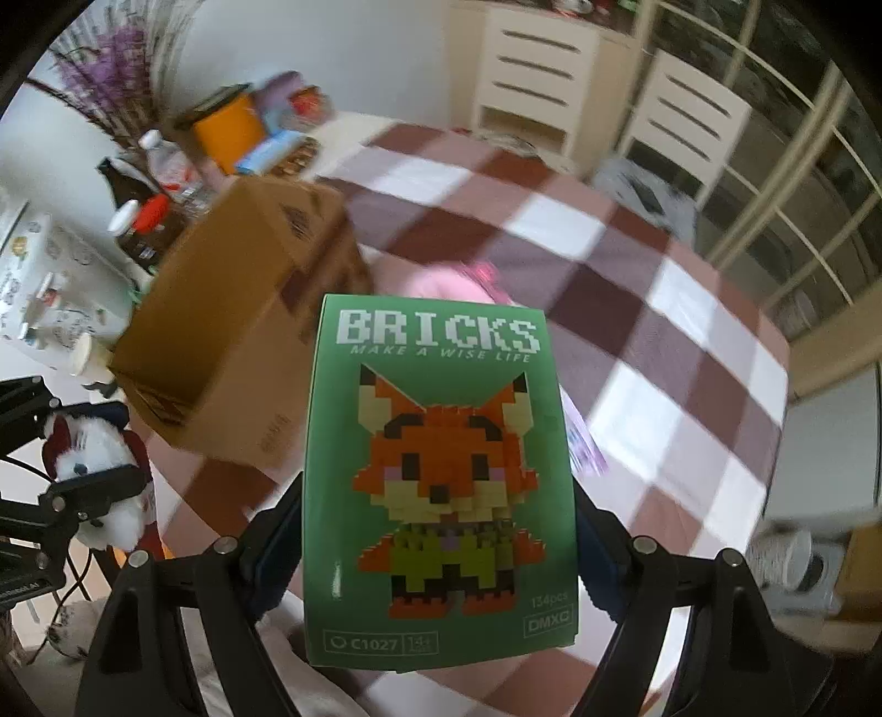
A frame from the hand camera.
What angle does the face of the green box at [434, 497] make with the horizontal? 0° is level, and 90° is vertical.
12°.
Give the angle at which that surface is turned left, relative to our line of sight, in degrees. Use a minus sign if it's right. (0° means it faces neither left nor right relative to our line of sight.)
-8
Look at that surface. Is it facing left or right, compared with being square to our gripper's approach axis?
Right.
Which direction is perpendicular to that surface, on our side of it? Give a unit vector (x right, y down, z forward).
x=0.16, y=-0.44, z=-0.88
